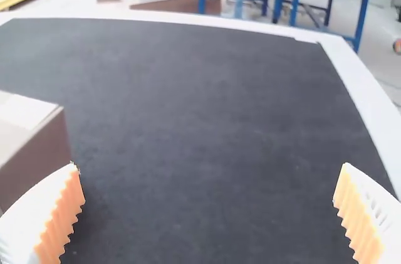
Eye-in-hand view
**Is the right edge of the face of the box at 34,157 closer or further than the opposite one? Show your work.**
Normal (right, down, forward): [0.97, 0.21, -0.14]
Result: Further

